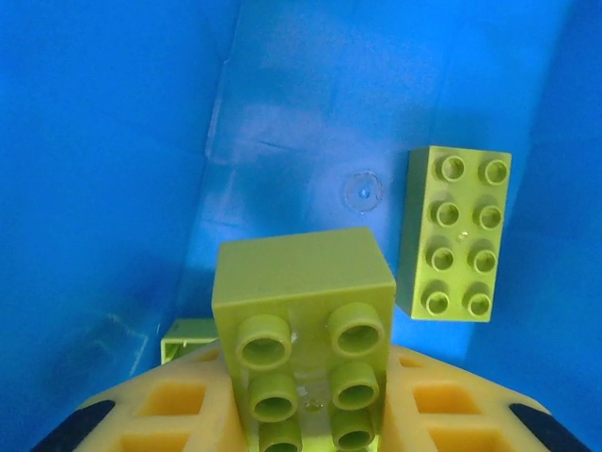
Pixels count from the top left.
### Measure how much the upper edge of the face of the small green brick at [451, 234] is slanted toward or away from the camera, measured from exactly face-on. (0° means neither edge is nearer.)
Toward the camera by 9 degrees

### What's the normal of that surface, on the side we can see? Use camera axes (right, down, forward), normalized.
(0.03, 0.12, -0.99)

